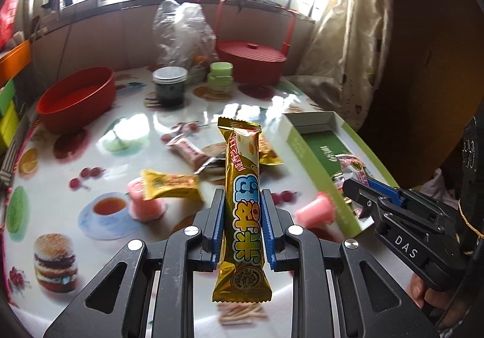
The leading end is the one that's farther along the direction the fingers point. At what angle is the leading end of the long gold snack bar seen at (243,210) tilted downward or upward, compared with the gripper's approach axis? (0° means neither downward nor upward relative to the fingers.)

Upward by 42°

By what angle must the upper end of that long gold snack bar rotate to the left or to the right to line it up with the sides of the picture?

0°

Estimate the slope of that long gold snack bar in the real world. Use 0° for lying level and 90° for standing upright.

12°

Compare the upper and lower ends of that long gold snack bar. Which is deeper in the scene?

The upper end

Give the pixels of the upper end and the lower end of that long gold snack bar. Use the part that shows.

(243,117) and (242,302)

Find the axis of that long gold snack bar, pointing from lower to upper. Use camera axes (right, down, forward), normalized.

[0.00, -0.90, 0.44]

